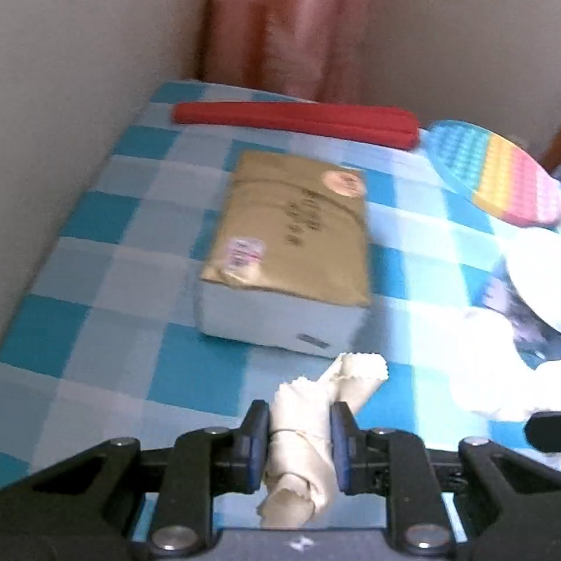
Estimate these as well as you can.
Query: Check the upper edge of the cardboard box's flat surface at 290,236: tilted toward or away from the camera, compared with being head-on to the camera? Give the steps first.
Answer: Normal (right, down, forward): (0.16, -0.62, -0.77)
Result: Away
